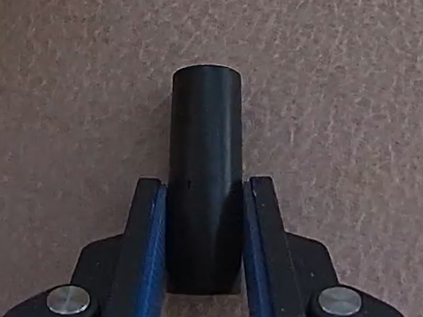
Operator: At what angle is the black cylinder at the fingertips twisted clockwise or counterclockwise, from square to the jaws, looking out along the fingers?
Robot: Clockwise by 2°.
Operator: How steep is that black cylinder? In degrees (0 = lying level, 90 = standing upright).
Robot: 2°.
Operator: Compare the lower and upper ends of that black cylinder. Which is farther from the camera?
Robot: Upper.
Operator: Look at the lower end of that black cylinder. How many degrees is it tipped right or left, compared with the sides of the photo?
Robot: Left by 2°.
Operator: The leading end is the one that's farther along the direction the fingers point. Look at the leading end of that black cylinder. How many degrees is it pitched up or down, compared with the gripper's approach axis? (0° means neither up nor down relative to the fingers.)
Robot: Up by 54°.
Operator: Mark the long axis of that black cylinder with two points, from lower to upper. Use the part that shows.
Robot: (200, 295) and (207, 64)
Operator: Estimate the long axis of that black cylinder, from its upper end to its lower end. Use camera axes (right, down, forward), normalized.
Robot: [-0.03, 0.98, -0.18]
